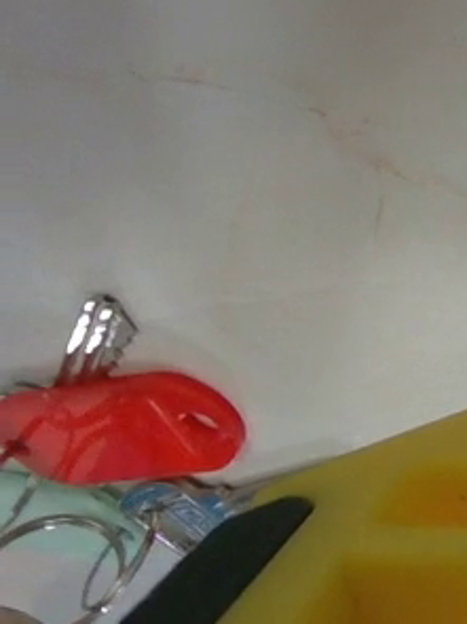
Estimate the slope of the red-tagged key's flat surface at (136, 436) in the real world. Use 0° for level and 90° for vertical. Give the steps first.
Normal (right, down, forward): x=-0.51, y=0.59, z=-0.63
Up: x=-0.53, y=0.64, z=-0.56
Result: 5 degrees.
